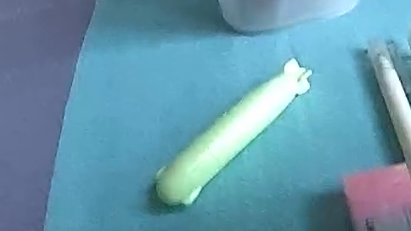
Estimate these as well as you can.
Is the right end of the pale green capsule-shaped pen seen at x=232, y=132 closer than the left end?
no

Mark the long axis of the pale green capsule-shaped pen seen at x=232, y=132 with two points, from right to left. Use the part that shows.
x=308, y=67 and x=160, y=201

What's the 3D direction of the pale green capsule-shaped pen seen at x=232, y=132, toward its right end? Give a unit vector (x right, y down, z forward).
[0.71, -0.59, 0.38]

